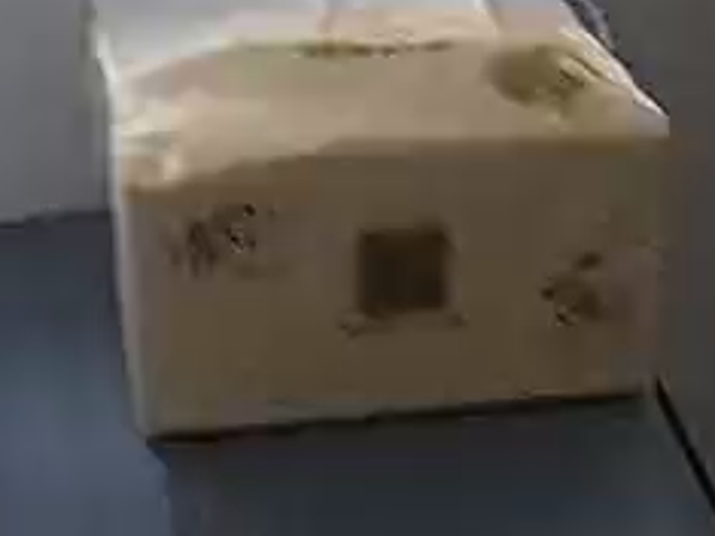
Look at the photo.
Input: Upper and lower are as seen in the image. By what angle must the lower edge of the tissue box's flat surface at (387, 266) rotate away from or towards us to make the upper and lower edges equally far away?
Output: turn it towards us by 29°
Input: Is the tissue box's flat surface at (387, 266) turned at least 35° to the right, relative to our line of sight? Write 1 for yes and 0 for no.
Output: 0
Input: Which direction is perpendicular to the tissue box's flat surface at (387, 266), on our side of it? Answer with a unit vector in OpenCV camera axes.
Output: x=0.18, y=0.48, z=-0.86
